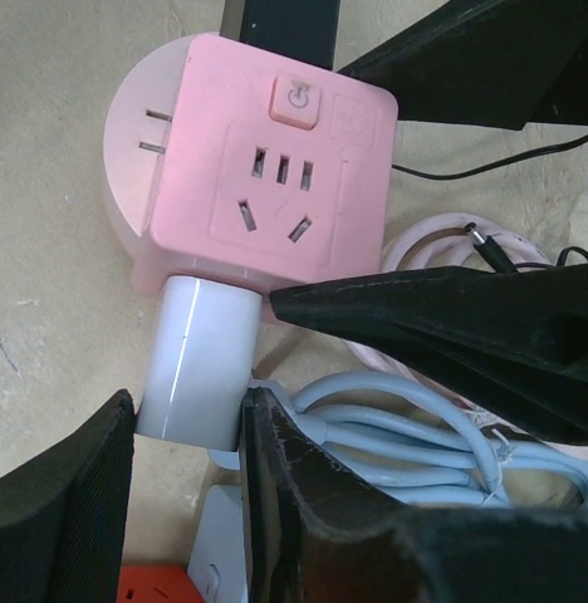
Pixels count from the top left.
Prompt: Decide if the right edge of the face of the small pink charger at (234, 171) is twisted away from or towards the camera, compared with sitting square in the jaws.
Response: Away.

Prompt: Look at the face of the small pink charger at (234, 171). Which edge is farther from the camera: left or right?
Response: Right.

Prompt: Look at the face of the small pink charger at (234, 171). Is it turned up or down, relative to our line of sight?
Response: Up.

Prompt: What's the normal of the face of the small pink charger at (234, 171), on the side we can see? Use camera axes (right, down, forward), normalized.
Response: (0.34, -0.13, -0.93)

